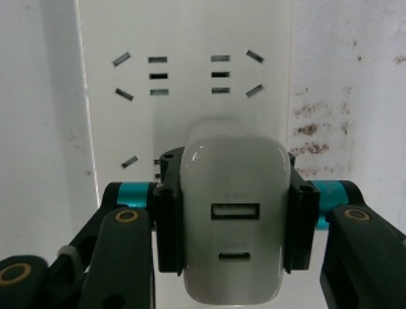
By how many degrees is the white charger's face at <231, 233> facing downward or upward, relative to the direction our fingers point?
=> 5 deg up
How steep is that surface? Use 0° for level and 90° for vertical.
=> 3 deg
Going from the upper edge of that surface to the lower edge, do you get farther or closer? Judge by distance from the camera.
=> farther
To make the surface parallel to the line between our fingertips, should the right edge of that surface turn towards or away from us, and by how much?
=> 0 deg
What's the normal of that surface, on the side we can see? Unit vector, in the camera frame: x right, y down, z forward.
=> x=0.04, y=0.23, z=-0.97
